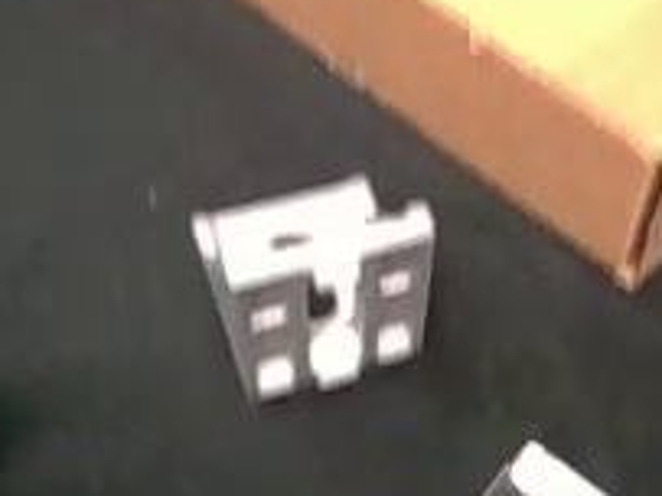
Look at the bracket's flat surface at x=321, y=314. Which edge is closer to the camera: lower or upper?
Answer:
upper
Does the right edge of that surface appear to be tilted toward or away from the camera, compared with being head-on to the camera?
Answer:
away
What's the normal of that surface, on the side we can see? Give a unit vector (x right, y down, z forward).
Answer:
[0.30, 0.79, -0.53]
